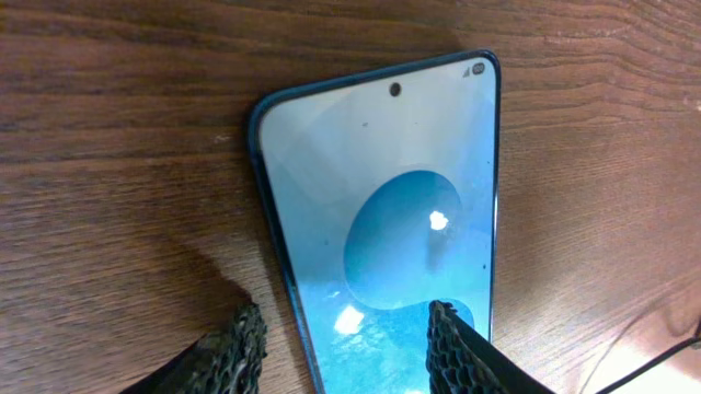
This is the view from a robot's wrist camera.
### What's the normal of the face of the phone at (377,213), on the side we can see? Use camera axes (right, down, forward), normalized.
x=0.47, y=0.31, z=-0.83

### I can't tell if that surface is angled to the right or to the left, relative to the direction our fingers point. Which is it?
Right

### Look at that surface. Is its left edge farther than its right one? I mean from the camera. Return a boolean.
False

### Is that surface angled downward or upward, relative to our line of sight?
Down

